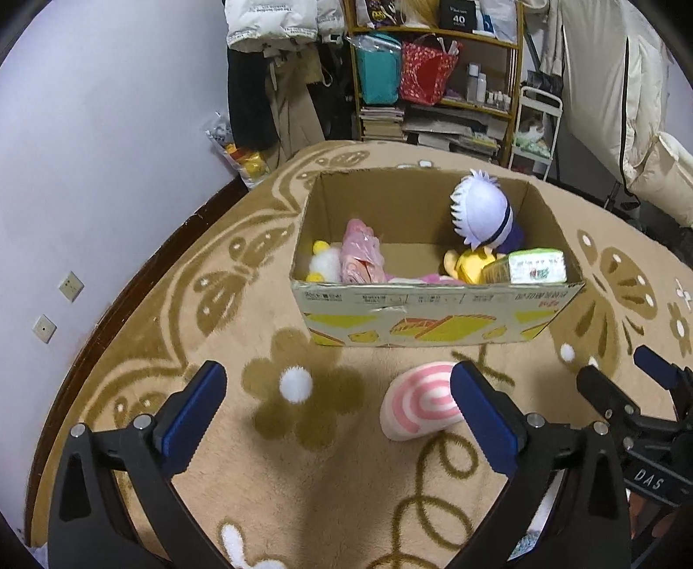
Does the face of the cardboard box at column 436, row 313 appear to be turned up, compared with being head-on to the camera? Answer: Nope
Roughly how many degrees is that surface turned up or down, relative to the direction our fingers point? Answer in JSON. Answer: {"direction": "down", "degrees": 41}
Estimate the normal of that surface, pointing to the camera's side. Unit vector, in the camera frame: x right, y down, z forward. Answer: (-0.05, 0.83, -0.55)
